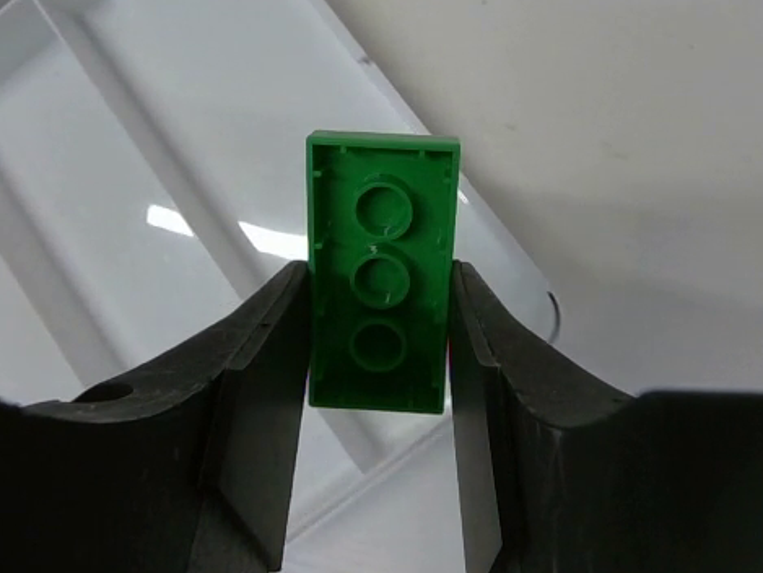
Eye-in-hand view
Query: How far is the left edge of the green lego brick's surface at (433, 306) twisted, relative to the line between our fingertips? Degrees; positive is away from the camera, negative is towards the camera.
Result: -2
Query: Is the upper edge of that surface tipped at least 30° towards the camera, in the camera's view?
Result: no
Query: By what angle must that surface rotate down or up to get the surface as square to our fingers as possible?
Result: turn it 38° down
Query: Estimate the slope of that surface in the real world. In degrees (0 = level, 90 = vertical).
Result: 19°
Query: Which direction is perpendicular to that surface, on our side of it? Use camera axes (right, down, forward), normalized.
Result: (-0.01, 0.34, -0.94)
